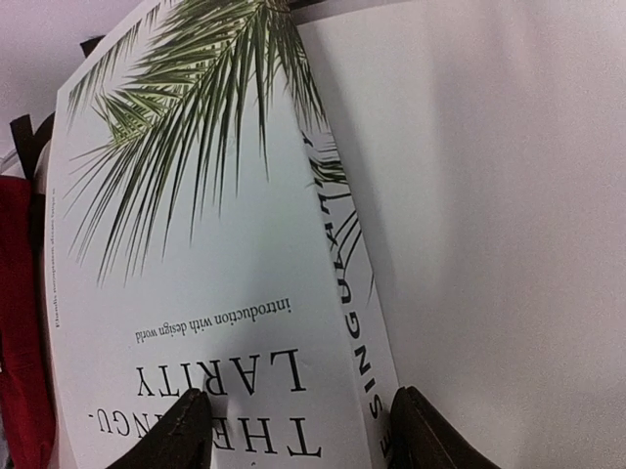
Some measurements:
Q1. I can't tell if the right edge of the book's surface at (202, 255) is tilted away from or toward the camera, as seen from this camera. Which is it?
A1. Toward.

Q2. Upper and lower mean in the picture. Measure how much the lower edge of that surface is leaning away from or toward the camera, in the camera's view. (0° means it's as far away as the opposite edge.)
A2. 6° toward.

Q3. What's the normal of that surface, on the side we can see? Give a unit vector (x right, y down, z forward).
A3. [-0.41, -0.13, -0.90]

